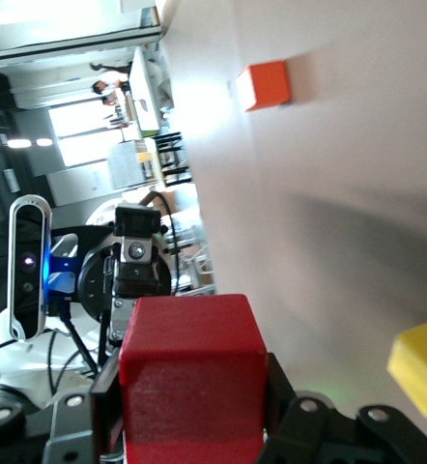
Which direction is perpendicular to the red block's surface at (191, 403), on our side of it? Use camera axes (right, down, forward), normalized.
x=0.02, y=0.18, z=-0.98
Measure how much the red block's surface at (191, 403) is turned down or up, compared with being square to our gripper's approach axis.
down by 4°
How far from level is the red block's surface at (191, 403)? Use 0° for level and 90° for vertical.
79°
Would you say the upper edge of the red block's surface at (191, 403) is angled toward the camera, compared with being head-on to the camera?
yes
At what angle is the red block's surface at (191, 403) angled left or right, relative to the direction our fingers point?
right by 2°
